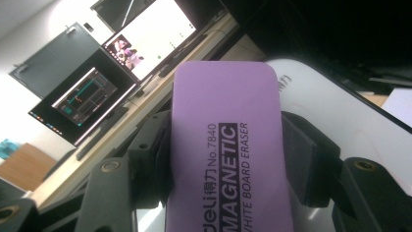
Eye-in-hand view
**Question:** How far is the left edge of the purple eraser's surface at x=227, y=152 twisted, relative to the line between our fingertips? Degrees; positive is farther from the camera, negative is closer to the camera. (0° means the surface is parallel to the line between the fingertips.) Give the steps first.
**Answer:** Normal (right, down, forward): [-0.04, -0.25, -0.97]
Line between the fingertips: [1.00, 0.00, 0.01]
Result: 3

